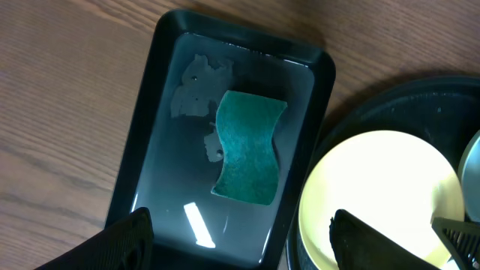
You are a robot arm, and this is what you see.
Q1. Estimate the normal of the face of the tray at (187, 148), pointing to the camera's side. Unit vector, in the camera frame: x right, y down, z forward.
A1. [-0.01, 0.04, -1.00]

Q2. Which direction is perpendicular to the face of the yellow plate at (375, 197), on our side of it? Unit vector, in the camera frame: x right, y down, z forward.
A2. [0.00, 0.07, -1.00]

